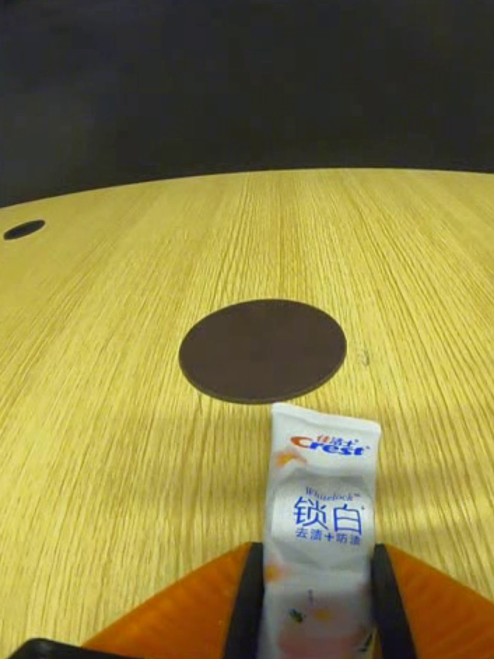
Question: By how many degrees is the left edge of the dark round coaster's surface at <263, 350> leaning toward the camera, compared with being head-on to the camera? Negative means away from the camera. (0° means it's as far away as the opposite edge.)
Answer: -7

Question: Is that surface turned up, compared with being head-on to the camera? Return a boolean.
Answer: True

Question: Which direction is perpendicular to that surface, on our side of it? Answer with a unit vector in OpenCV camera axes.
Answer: x=-0.10, y=-0.79, z=-0.61

